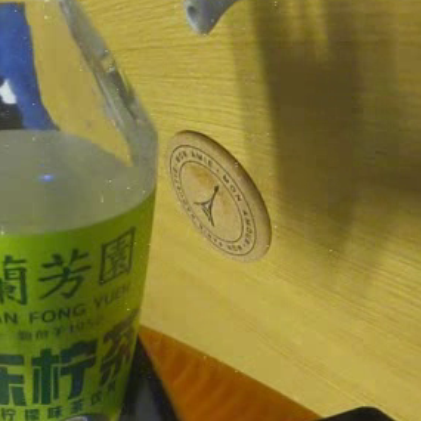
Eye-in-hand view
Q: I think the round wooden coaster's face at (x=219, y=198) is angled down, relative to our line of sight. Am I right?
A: yes
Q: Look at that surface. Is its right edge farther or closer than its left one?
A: closer
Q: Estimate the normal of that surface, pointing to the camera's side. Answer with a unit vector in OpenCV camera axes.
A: x=-0.74, y=0.51, z=-0.43
